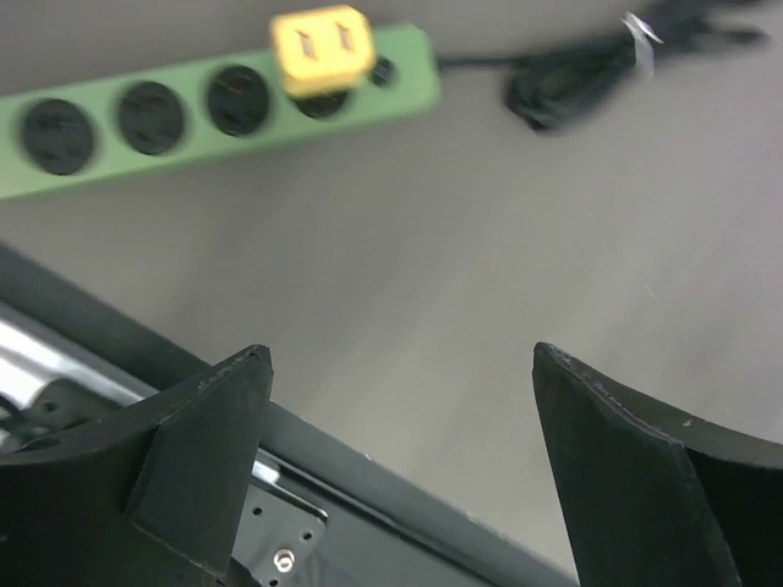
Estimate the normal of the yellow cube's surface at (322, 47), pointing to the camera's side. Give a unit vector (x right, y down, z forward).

[0.16, 0.16, -0.97]

